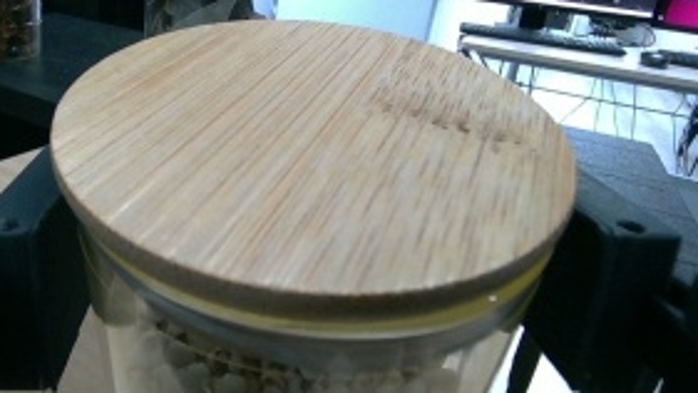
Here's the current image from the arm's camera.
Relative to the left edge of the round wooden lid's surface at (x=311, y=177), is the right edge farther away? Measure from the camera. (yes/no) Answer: Yes.
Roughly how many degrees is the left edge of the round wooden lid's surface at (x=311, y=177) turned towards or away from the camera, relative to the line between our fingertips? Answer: Towards the camera by 1°.
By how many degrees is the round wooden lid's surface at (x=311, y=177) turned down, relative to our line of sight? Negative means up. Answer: -53
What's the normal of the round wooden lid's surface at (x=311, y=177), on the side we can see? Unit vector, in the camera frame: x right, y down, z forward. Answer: [0.14, -0.78, -0.61]
